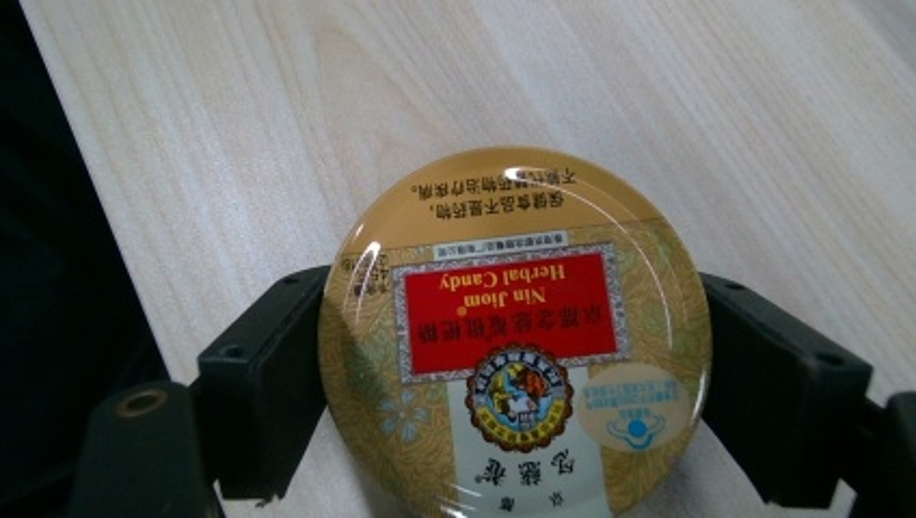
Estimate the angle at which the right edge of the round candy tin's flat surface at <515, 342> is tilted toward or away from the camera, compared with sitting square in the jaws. toward by 3°
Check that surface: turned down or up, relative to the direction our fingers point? up
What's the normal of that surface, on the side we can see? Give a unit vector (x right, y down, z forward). (-0.05, -0.16, -0.99)
